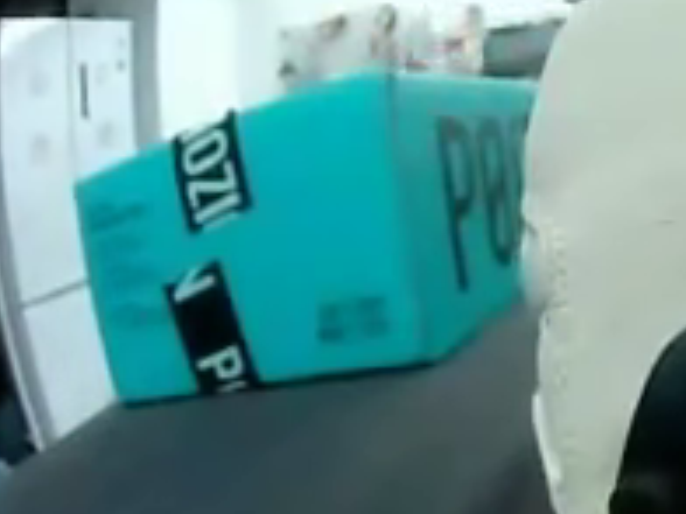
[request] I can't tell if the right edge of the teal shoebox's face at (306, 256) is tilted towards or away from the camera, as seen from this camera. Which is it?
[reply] towards
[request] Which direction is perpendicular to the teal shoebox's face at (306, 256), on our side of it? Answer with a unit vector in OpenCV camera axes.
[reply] (-0.50, 0.20, -0.84)
